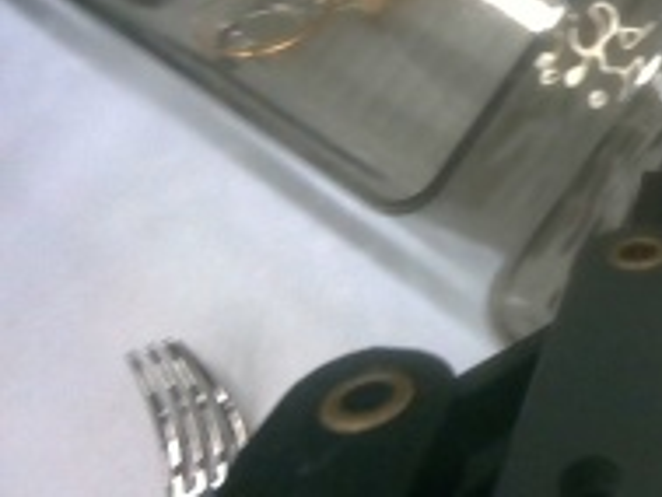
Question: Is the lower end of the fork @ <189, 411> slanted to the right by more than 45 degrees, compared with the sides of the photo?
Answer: no

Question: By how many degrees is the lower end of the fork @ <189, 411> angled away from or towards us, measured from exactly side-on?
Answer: towards us by 26 degrees

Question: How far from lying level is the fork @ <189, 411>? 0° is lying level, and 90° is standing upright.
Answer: 2 degrees

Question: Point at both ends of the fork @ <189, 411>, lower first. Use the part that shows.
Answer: <228, 481> and <150, 341>

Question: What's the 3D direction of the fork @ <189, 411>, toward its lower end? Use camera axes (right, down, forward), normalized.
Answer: [0.48, 0.72, -0.50]

